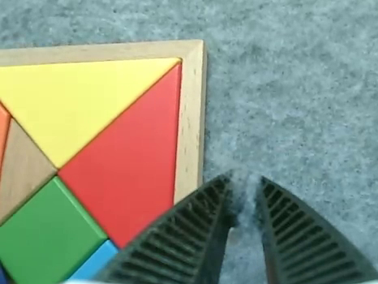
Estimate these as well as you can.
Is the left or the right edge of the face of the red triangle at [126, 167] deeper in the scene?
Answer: the left edge
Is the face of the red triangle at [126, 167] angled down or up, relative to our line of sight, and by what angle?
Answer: 12° up
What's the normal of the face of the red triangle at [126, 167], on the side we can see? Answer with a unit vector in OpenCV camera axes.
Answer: (-0.23, -0.25, -0.94)
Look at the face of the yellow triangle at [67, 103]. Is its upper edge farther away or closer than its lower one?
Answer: farther away
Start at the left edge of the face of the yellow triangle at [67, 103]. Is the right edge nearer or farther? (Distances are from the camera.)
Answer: nearer
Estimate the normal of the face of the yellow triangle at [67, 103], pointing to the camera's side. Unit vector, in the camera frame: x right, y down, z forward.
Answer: (-0.24, -0.26, -0.94)
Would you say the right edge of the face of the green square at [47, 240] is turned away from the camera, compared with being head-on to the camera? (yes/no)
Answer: no
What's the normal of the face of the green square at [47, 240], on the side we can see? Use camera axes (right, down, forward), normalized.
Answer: (-0.24, -0.24, -0.94)
